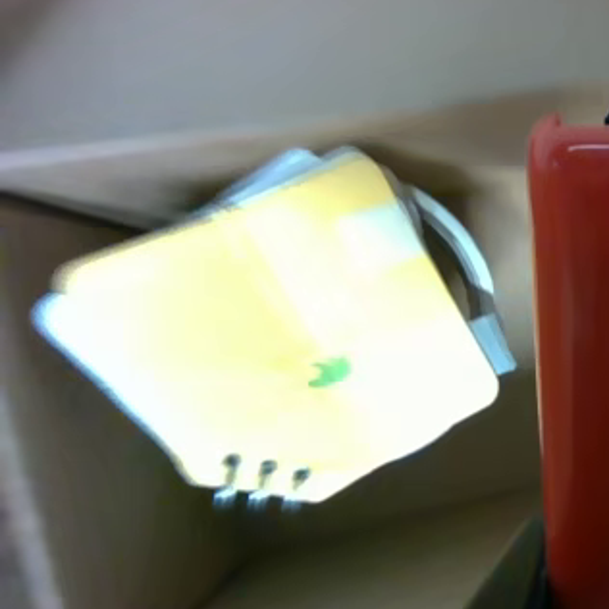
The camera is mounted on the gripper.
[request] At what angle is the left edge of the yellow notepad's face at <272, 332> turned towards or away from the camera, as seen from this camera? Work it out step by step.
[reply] Normal (right, down, forward): x=-0.16, y=-0.03, z=-0.99
Result: away from the camera by 11°
